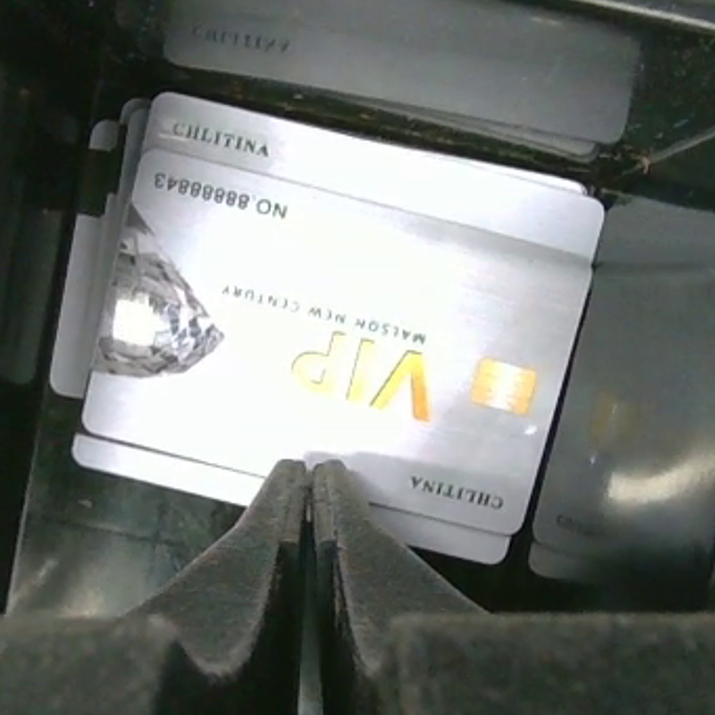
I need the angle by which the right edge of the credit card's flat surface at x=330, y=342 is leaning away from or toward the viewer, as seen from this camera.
Away by 1 degree

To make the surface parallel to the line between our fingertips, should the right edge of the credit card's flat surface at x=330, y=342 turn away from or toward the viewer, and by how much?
0 degrees

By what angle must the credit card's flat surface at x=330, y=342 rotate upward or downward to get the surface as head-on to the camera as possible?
Turn it up by 4 degrees

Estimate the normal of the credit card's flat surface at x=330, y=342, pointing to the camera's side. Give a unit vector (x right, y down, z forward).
(0.04, 0.08, -1.00)

